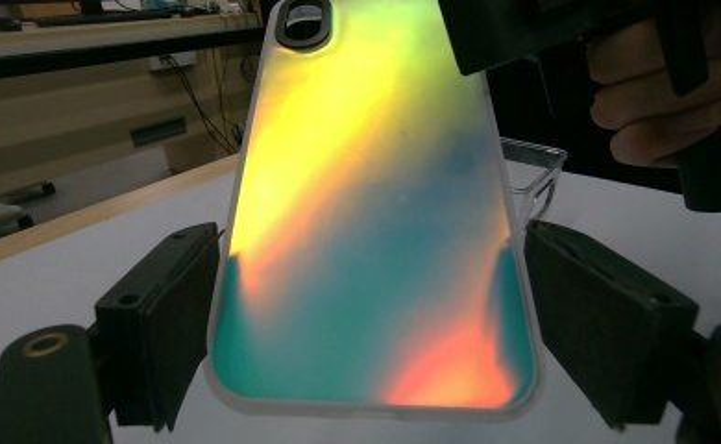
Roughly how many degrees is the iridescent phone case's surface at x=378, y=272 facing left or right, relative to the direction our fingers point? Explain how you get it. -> Normal (right, down, forward): (0.03, -0.33, -0.94)
Fingers: (-0.07, -0.30, 0.95)
Result: left by 3 deg
